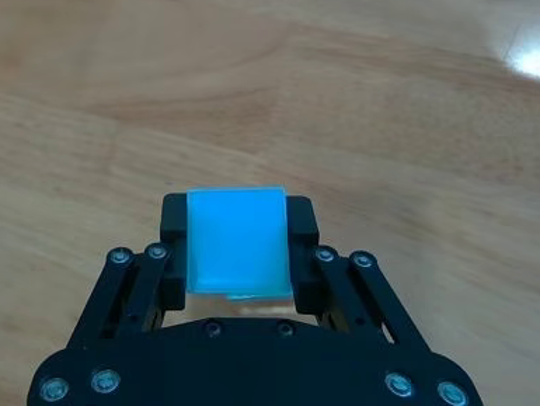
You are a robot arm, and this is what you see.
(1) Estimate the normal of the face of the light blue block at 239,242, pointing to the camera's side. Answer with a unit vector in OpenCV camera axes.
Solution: x=0.00, y=-0.22, z=-0.98
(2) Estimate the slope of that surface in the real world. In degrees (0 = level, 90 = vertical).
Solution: 3 degrees.
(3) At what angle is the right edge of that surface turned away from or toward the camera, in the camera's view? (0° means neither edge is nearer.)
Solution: Toward the camera by 3 degrees.
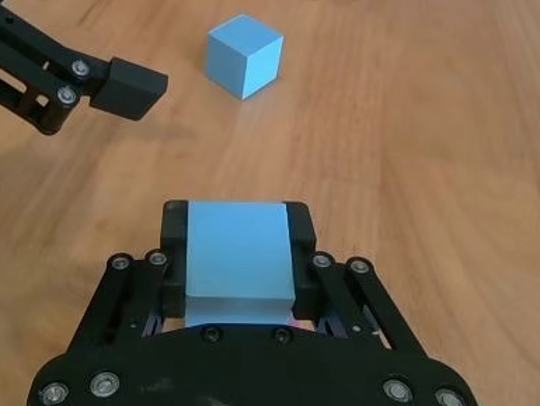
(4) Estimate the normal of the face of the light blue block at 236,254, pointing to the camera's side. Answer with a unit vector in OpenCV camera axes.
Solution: x=0.11, y=-0.53, z=-0.84
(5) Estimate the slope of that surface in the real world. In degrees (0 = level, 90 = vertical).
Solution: 7 degrees.
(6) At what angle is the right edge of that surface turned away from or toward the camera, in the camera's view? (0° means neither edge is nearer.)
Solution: Away from the camera by 4 degrees.
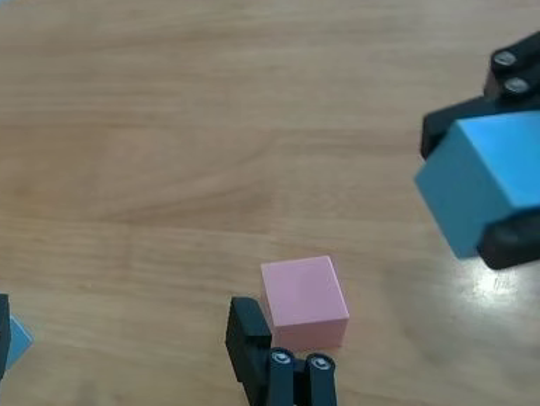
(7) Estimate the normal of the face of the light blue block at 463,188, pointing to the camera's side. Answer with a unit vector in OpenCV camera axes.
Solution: x=-0.94, y=0.14, z=-0.32
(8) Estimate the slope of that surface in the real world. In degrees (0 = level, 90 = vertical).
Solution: 79 degrees.
